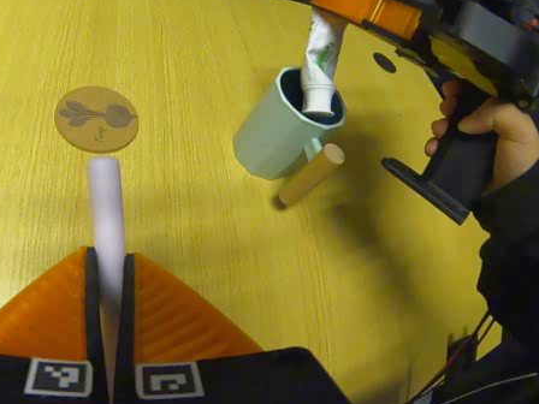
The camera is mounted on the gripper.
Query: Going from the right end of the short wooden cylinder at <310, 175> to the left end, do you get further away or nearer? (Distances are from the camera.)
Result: Further away
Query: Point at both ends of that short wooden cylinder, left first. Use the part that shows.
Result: <279, 201> and <340, 148>
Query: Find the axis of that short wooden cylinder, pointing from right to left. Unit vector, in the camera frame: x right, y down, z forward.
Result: [-0.46, 0.42, 0.79]
